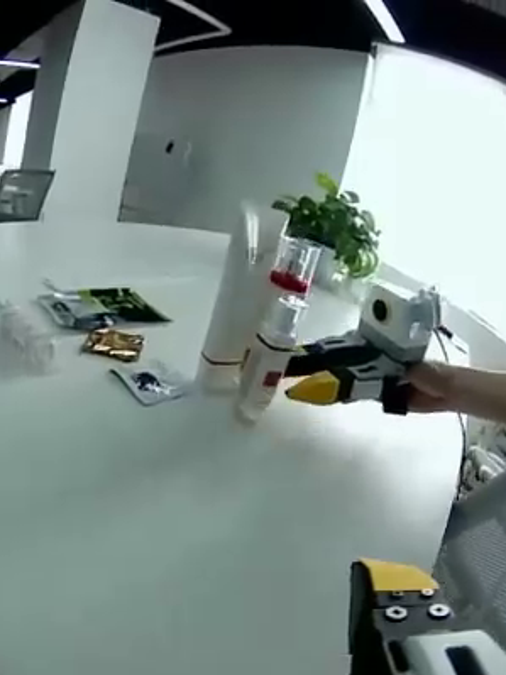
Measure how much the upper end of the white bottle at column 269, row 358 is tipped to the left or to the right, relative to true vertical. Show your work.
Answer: Ends: upper column 291, row 294; lower column 244, row 421
Axis, lower to upper (right, down, forward): [0.32, -0.90, -0.30]
Up: [0.33, -0.87, -0.36]
Result: Left by 1°.
